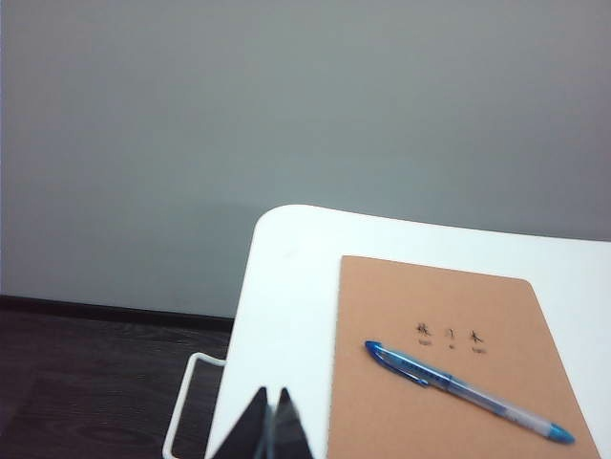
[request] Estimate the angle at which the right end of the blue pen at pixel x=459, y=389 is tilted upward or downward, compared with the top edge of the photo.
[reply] 24° downward
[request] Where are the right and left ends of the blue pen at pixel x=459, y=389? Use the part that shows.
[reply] x=574, y=439 and x=363, y=347
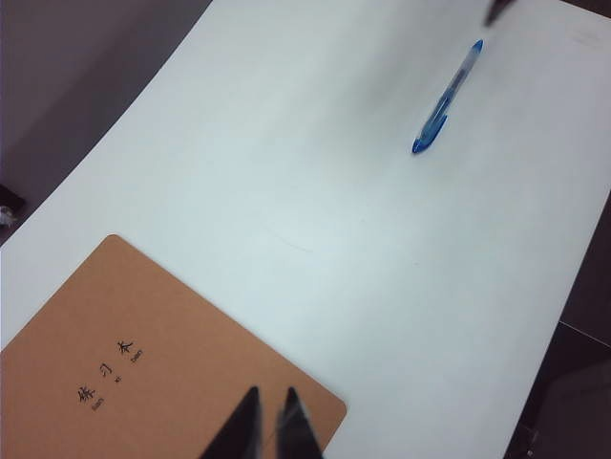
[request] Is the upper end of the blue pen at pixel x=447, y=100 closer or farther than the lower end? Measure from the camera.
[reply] Farther
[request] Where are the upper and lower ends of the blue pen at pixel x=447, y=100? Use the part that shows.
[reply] x=480, y=39 and x=416, y=154
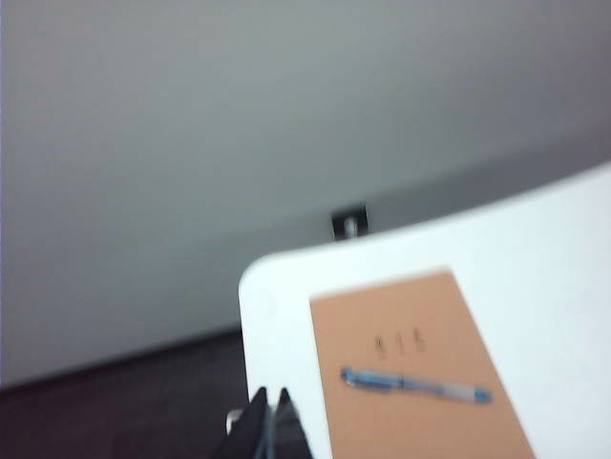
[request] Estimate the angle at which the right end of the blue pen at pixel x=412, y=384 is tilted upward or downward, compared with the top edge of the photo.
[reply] 8° downward
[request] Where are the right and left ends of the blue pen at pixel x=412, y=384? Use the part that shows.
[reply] x=491, y=396 and x=340, y=374
